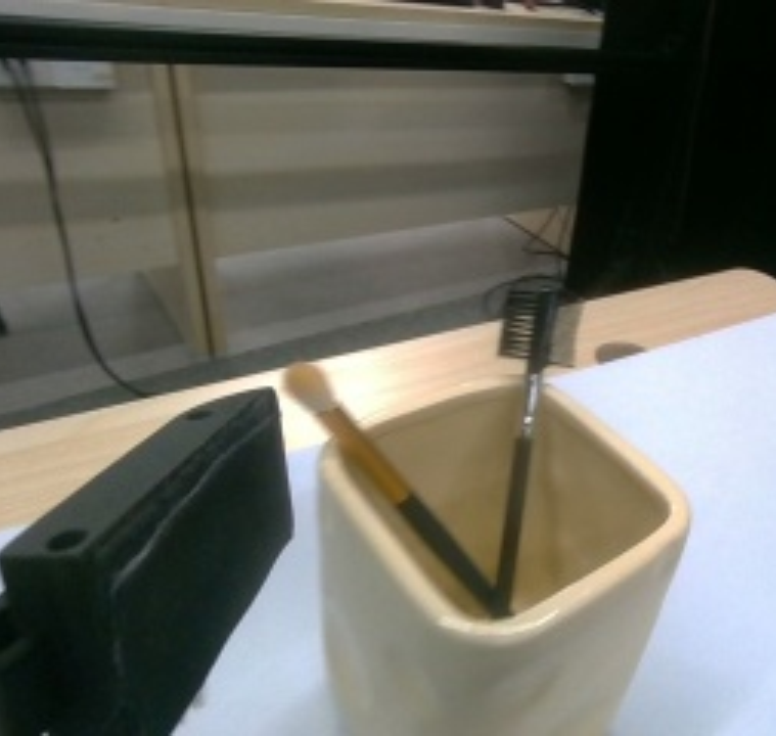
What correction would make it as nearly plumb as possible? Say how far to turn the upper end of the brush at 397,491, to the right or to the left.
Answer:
Turn it 36 deg to the right
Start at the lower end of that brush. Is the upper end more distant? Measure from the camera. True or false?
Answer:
False
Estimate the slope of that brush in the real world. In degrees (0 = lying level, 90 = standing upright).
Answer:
54 deg
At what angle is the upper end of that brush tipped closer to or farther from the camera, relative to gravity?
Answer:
5 deg farther from the camera
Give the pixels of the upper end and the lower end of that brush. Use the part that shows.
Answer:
290,365 and 504,617
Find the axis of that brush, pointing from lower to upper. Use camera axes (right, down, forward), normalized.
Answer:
x=-0.55, y=-0.74, z=-0.38
